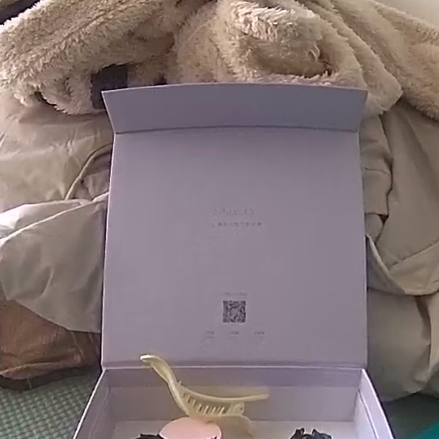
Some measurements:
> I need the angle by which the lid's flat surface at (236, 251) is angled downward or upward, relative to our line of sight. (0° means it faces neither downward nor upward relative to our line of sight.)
17° upward
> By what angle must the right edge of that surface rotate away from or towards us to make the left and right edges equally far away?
turn it 1° away from us
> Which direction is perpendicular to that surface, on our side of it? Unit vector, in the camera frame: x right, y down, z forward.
(-0.05, -0.35, -0.94)
